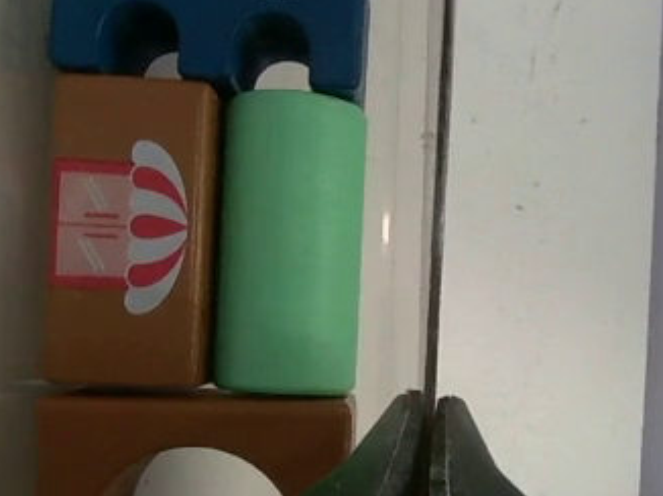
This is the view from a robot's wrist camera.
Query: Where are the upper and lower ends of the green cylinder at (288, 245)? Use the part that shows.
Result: (300, 91) and (278, 394)
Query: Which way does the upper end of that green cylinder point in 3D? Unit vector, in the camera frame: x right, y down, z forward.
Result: (0.07, -0.99, 0.11)
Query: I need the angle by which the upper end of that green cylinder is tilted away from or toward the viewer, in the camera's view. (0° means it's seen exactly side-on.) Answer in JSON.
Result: {"direction": "away", "degrees": 7}
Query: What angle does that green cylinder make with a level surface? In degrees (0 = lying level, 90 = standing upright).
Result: 1 degree
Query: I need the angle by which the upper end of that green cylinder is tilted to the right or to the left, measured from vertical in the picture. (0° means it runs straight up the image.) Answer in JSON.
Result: {"direction": "right", "degrees": 4}
